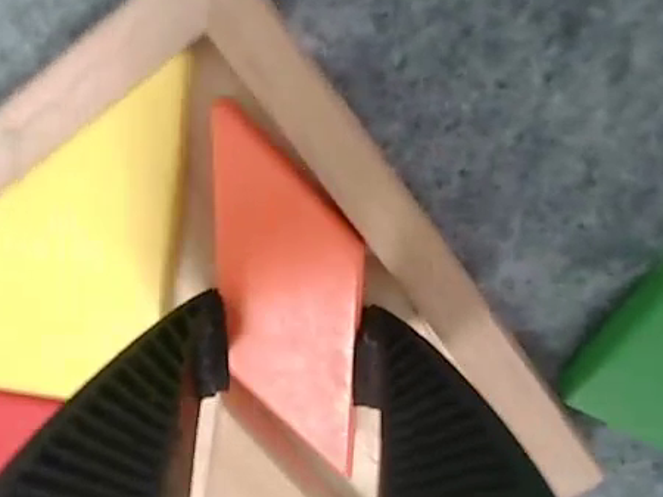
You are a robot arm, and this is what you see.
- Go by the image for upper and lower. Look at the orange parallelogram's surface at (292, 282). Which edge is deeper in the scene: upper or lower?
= The lower edge.
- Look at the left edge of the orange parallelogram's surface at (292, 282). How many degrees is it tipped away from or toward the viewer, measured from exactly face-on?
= Away from the viewer by 8°.
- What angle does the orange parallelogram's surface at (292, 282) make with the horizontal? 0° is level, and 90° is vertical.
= 5°.
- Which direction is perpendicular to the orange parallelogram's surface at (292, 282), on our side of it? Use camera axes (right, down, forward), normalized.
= [-0.07, 0.35, -0.94]
